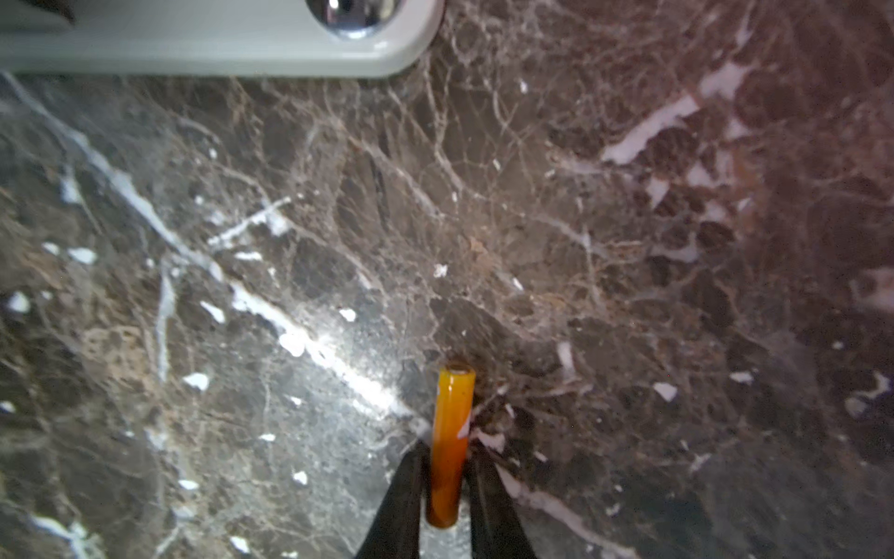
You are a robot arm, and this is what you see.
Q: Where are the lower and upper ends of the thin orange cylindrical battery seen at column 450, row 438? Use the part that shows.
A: column 440, row 527 and column 458, row 363
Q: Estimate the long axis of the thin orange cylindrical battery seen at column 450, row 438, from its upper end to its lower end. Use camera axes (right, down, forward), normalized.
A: x=-0.11, y=0.99, z=0.09
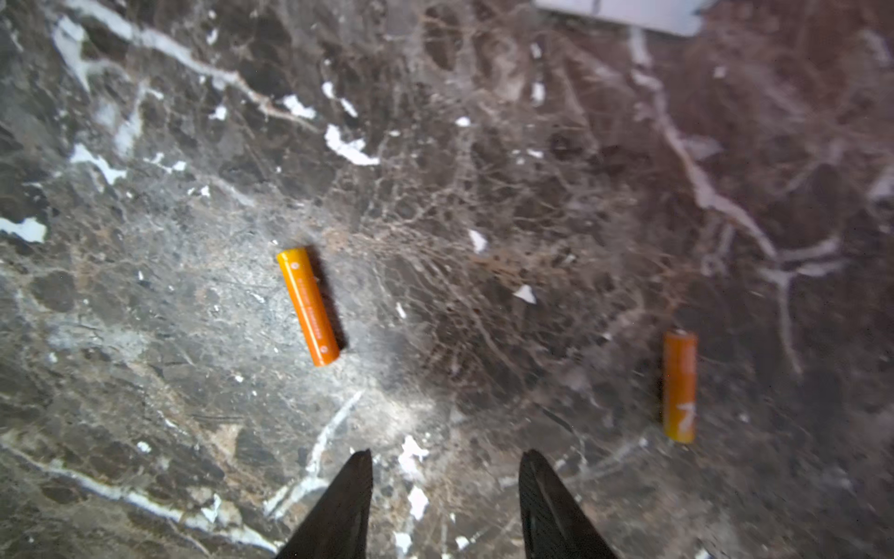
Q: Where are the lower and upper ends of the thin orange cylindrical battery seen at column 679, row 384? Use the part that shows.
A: column 677, row 441 and column 681, row 330
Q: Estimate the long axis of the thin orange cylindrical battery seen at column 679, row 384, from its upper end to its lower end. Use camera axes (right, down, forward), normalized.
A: x=0.10, y=0.99, z=0.14
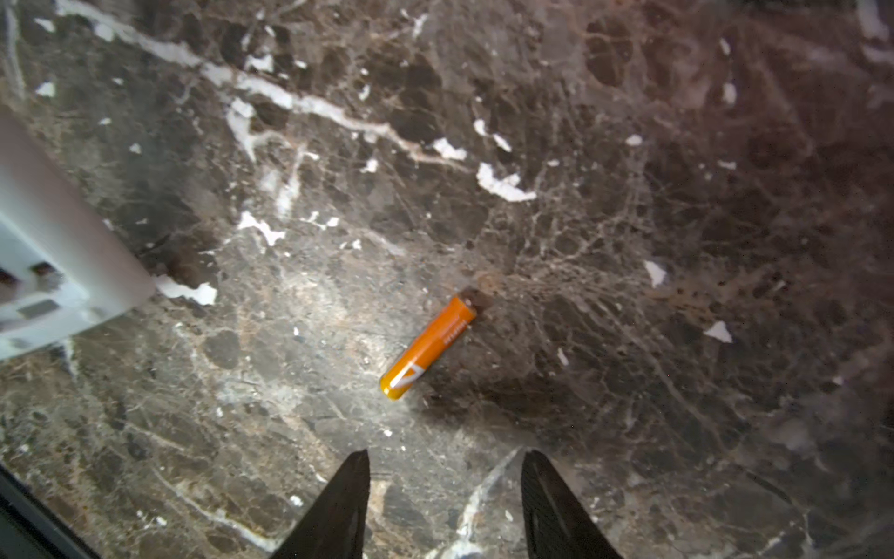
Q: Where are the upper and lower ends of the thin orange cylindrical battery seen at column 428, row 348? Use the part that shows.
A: column 468, row 303 and column 385, row 395
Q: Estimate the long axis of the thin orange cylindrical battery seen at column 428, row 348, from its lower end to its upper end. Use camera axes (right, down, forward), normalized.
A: x=0.68, y=-0.72, z=-0.11
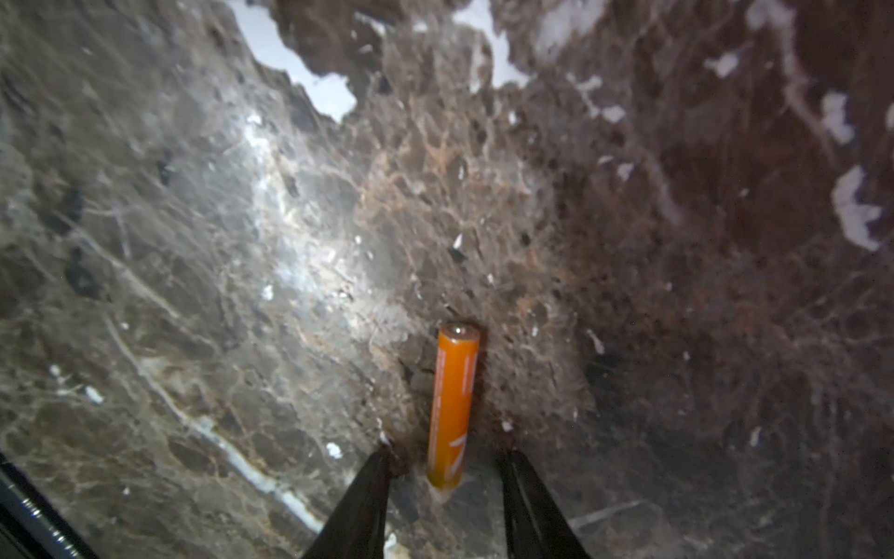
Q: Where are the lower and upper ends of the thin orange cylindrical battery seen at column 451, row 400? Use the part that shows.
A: column 442, row 489 and column 459, row 323
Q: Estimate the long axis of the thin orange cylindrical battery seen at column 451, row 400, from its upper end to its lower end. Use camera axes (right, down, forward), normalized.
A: x=-0.09, y=0.95, z=0.30
